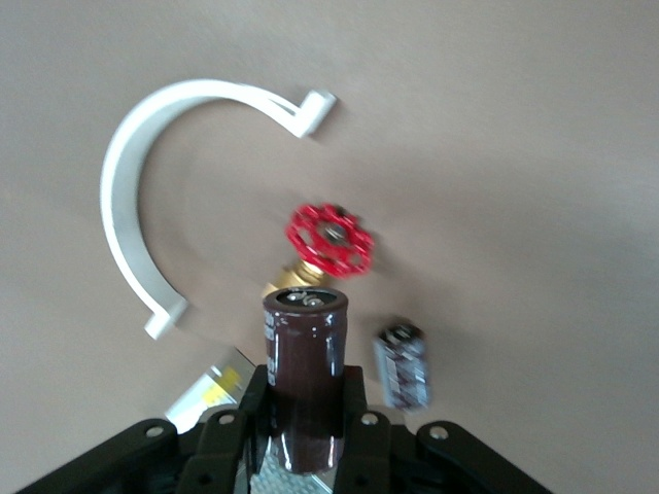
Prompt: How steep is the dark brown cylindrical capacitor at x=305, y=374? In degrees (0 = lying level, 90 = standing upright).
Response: 7°

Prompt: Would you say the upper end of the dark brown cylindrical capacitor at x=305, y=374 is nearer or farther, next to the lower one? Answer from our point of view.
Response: Nearer

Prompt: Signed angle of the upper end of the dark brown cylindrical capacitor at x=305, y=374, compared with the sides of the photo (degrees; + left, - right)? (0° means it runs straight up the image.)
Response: 2

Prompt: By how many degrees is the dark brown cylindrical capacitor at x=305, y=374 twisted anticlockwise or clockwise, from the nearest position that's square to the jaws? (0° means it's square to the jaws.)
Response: 0°

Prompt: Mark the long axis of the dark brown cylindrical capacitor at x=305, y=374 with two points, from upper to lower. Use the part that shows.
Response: x=302, y=288 and x=309, y=472

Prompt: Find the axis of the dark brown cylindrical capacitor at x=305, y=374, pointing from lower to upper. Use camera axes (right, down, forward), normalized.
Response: x=-0.03, y=-0.99, z=-0.13

